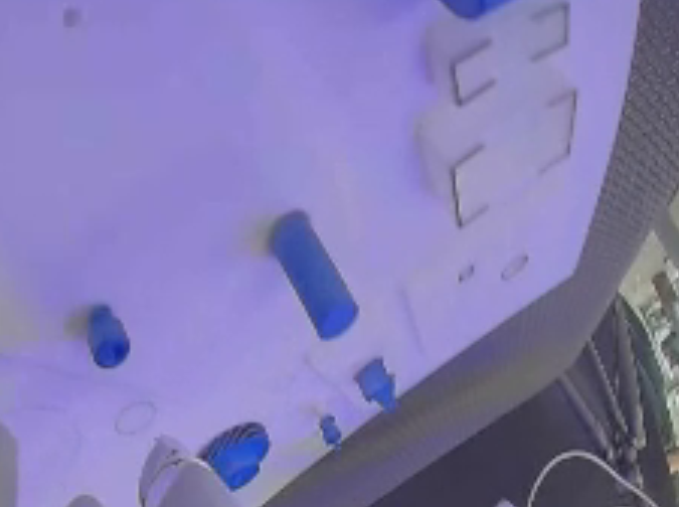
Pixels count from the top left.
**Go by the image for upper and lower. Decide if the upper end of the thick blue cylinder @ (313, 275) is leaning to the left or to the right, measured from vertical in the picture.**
Left.

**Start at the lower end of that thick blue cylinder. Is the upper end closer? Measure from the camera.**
Nope.

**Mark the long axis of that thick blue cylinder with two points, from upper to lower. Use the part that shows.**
(281, 220) and (342, 331)

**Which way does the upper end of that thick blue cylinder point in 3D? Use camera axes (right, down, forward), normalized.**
x=-0.46, y=-0.65, z=0.60

